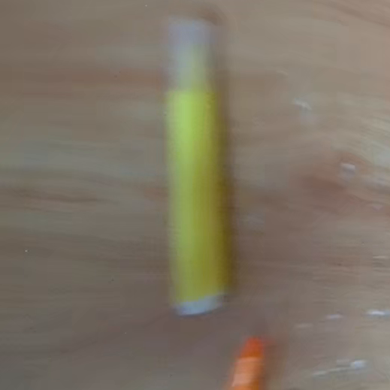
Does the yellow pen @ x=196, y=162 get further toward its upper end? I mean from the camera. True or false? true
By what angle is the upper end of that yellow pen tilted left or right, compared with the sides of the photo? 3 degrees left
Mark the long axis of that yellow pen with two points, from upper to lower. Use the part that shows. x=189, y=19 and x=203, y=313
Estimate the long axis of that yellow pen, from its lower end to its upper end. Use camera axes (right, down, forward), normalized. (-0.13, -0.98, 0.16)
